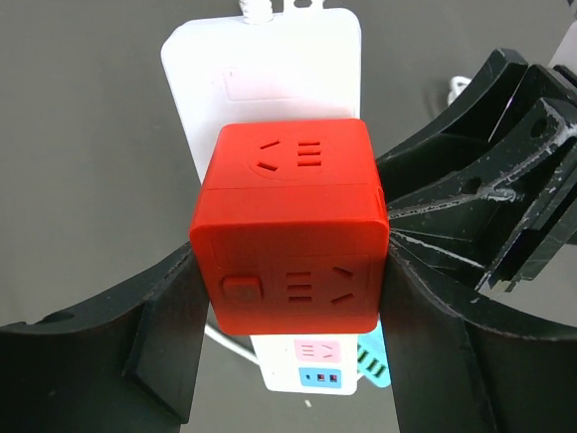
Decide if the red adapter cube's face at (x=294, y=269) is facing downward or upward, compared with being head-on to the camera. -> Down.
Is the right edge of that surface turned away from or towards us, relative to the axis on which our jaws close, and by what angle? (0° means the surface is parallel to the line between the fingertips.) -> 0°.
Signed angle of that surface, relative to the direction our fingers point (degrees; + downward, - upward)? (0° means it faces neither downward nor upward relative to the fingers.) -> -15
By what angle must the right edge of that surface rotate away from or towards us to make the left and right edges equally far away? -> 0°.
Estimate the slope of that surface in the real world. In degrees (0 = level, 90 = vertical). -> 42°.
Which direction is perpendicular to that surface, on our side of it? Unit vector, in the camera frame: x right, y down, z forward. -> [-0.02, 0.62, -0.79]
